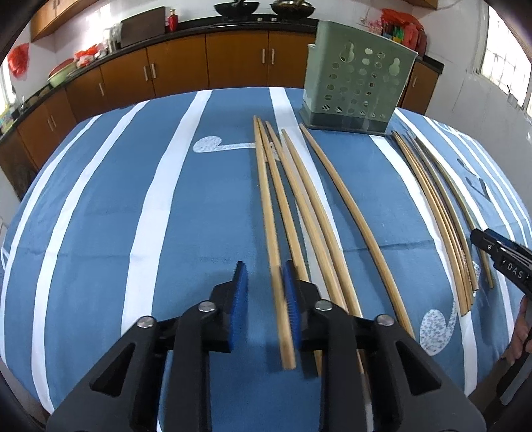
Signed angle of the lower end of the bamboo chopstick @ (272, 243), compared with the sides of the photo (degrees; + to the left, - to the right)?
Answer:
-8
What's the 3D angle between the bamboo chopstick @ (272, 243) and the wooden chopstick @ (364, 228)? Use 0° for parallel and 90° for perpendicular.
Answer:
7 deg
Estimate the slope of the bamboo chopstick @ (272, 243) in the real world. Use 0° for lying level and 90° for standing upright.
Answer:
1 deg
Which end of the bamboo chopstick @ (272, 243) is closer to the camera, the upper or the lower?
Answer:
the lower end
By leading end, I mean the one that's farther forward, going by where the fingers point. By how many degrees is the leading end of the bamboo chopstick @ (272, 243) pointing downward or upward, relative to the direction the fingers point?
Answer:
upward by 39 deg
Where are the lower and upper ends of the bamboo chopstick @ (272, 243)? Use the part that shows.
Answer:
(289, 369) and (254, 116)
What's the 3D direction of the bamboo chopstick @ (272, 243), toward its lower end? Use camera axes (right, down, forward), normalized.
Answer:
(0.10, 0.81, -0.57)
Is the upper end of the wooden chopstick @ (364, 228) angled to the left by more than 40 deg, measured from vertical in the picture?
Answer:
no
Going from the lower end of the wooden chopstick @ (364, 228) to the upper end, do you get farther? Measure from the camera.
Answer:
yes
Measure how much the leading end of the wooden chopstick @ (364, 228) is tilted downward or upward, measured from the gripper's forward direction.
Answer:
upward by 39 deg
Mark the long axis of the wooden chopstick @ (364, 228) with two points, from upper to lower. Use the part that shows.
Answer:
(299, 124) and (409, 339)
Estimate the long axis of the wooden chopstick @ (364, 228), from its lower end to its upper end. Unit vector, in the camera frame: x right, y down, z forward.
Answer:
(-0.22, -0.79, 0.57)
